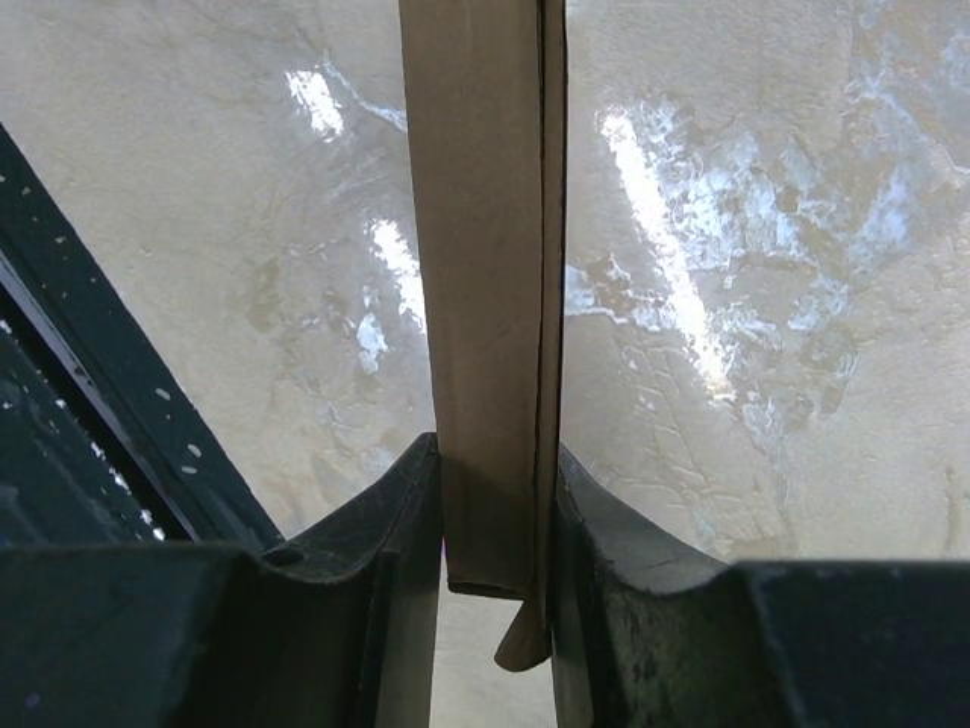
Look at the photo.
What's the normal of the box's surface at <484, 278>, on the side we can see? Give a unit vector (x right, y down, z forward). x=-0.15, y=0.32, z=-0.93
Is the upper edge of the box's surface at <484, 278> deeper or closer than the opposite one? closer
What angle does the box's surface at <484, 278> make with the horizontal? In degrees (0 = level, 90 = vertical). 5 degrees
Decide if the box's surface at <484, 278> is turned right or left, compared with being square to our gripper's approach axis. left
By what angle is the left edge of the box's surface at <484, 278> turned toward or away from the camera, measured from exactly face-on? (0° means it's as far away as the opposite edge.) 9 degrees away
